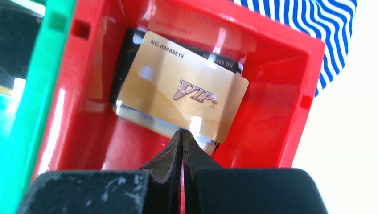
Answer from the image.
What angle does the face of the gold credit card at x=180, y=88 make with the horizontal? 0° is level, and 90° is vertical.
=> 4 deg
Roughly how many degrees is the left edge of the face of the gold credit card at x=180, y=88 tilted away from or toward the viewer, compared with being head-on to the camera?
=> 7 deg toward the viewer
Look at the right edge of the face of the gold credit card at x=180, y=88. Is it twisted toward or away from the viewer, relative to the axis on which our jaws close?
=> away from the viewer
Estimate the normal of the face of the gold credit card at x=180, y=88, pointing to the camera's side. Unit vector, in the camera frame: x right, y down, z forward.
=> [0.16, 0.11, -0.98]
